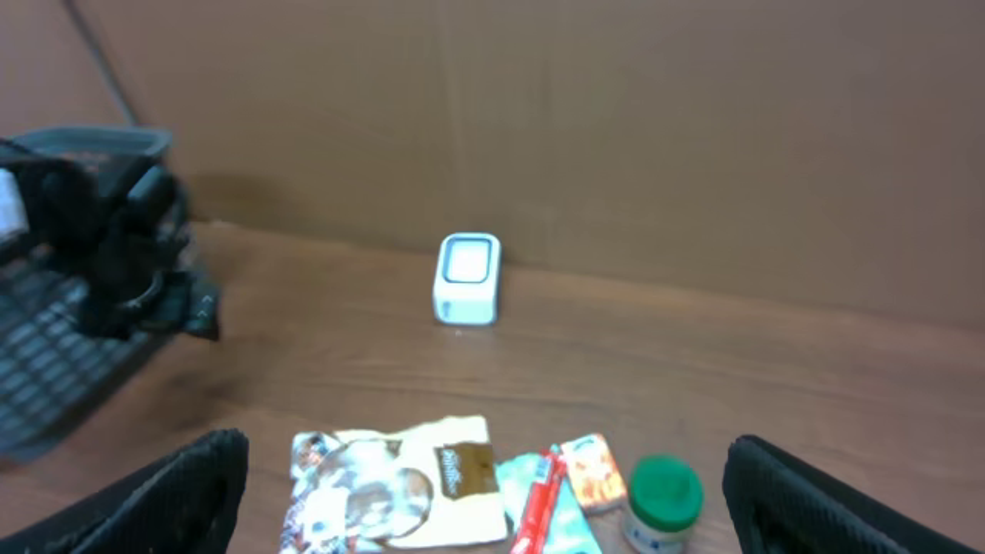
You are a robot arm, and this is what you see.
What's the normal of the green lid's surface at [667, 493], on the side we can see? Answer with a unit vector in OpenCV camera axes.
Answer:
[-0.09, -0.76, -0.65]
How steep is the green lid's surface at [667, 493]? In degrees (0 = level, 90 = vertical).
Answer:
2°
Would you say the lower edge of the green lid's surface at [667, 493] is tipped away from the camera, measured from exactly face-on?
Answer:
nope
